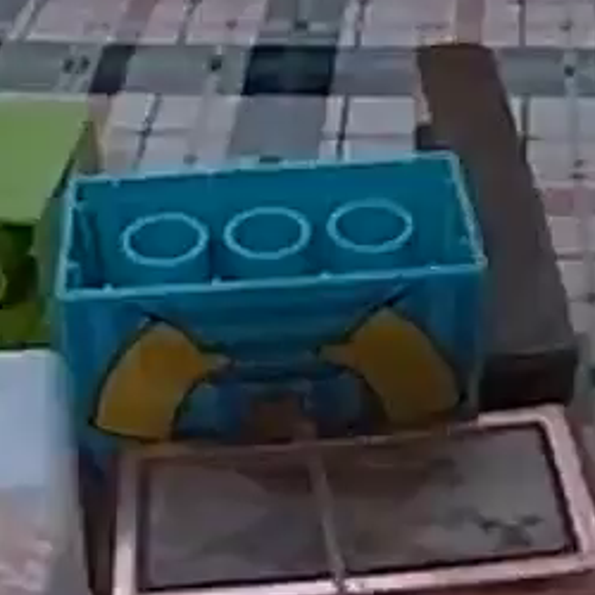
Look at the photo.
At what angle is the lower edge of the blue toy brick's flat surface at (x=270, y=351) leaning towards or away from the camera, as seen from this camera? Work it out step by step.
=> Normal (right, down, forward): x=0.07, y=0.57, z=-0.82
Result: 37 deg away
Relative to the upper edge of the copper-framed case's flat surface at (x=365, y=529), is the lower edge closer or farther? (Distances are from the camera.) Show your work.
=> Normal (right, down, forward): x=-0.05, y=-0.80, z=-0.60
Result: Closer
